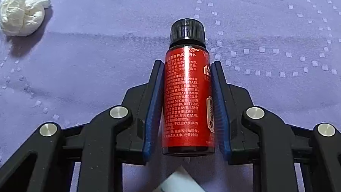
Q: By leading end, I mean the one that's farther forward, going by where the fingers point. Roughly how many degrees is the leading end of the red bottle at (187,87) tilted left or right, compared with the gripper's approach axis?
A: right by 1°
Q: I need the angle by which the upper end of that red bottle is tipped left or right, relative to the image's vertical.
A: right by 1°
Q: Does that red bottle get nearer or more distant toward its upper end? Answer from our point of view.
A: more distant
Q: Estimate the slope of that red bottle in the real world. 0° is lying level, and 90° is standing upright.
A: 0°
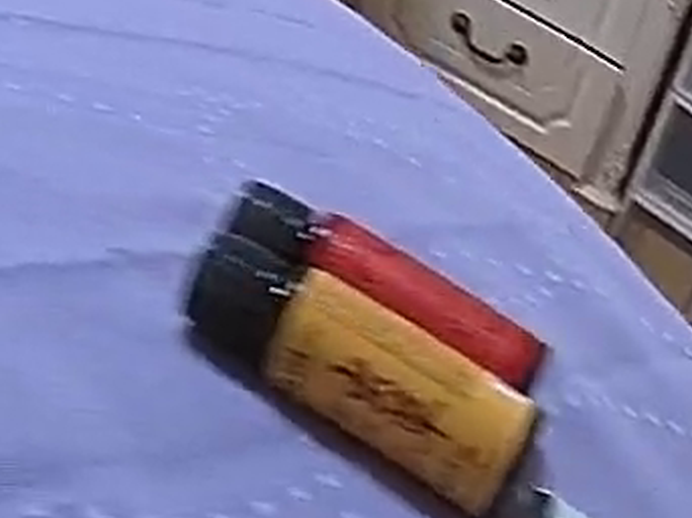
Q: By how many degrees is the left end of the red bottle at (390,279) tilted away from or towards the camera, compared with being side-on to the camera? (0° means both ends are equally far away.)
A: away from the camera by 7°
